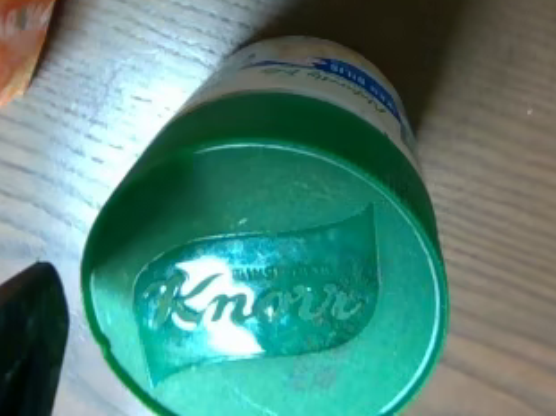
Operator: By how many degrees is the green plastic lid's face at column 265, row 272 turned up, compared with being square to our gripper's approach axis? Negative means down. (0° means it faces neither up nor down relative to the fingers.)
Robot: 11
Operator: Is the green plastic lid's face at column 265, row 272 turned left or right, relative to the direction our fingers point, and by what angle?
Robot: left by 4 deg
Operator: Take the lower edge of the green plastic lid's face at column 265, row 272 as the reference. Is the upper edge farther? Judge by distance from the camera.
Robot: no
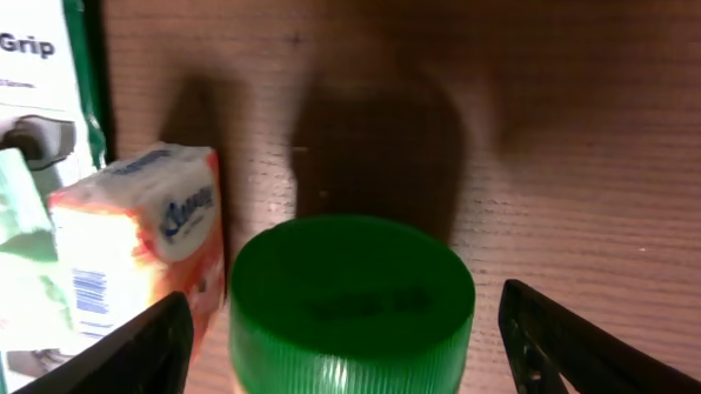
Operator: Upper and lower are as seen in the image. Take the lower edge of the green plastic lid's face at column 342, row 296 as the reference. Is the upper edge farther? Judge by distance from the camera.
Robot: yes
